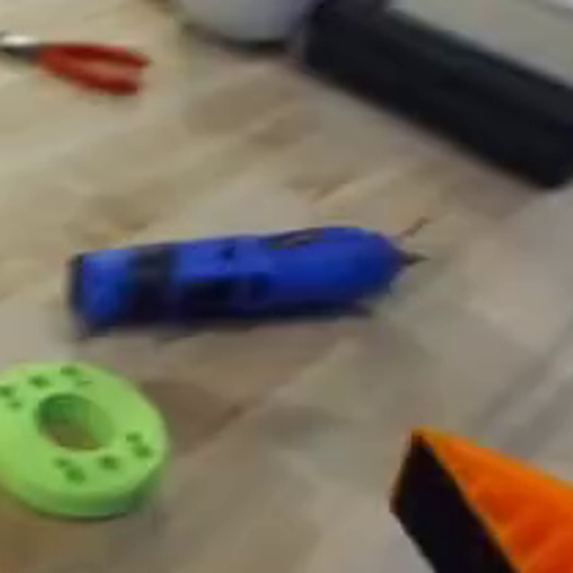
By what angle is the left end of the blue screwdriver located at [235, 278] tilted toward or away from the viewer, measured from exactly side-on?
29 deg toward

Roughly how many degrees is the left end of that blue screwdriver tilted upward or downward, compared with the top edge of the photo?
5 deg down

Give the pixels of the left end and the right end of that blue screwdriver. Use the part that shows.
[69, 293] and [418, 262]

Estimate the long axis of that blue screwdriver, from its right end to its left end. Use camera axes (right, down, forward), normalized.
x=-0.86, y=0.07, z=-0.51

